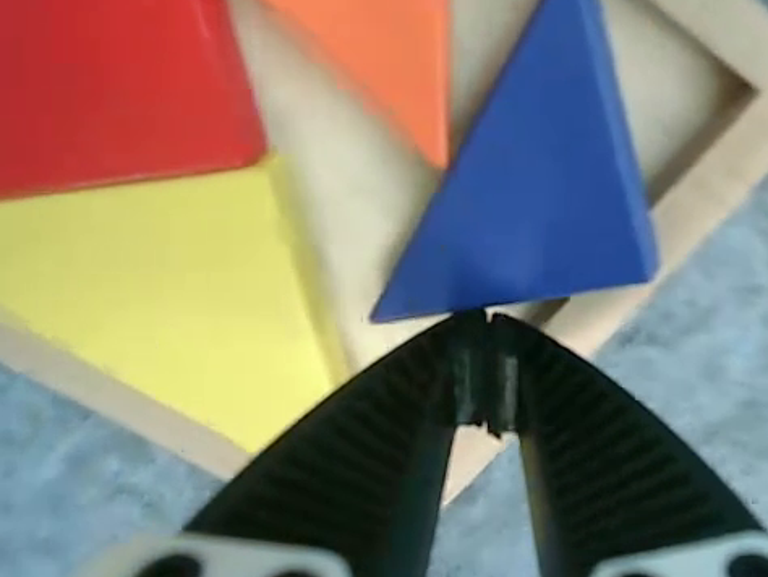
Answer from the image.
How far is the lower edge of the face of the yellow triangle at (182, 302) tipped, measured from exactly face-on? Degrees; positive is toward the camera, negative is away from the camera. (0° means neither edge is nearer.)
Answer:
-36
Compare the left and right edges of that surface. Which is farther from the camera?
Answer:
Left.
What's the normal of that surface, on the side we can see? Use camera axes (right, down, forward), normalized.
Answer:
[-0.20, 0.53, -0.82]
